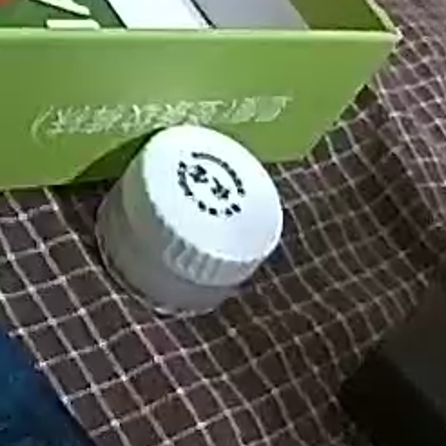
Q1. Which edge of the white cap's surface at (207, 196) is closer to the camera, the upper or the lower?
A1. Lower

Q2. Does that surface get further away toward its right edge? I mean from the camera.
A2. Yes

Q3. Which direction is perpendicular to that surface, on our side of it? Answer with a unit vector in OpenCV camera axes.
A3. x=0.53, y=-0.54, z=-0.65

